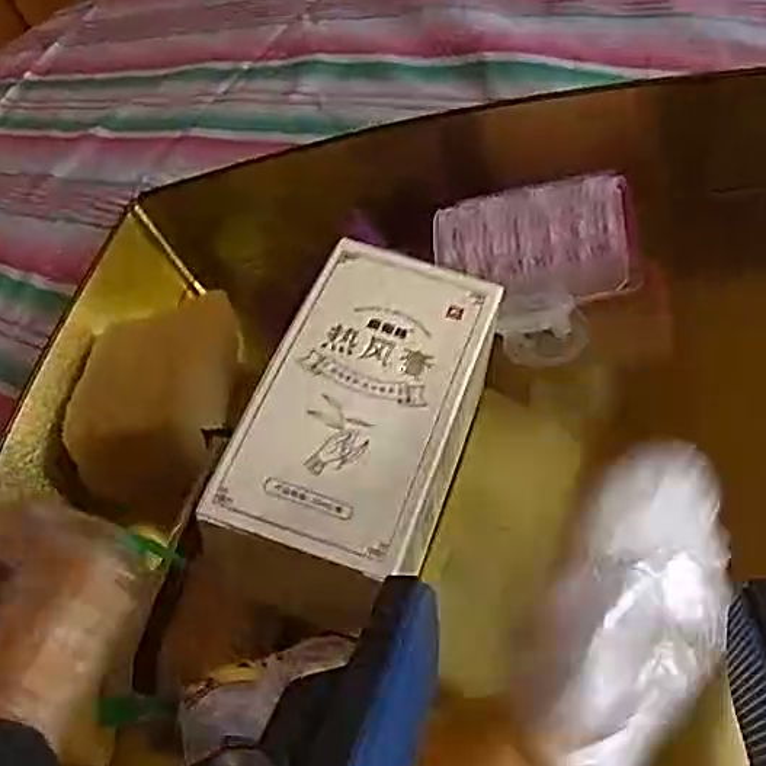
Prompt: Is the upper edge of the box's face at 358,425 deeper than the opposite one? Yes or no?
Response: Yes.

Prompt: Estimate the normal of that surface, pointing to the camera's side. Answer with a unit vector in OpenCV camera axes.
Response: x=0.03, y=-0.54, z=-0.84

